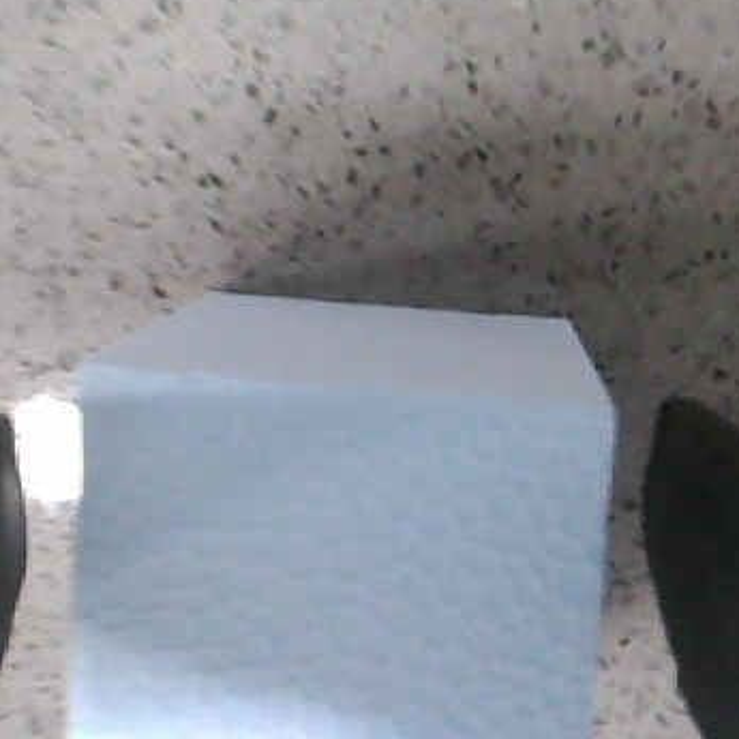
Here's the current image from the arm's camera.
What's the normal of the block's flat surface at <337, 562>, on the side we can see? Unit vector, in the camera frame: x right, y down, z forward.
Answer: [-0.10, 0.19, -0.98]
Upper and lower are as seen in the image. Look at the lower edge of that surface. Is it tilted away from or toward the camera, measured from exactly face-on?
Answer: Away
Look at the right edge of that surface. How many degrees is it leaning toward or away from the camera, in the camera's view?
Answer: Toward by 8 deg
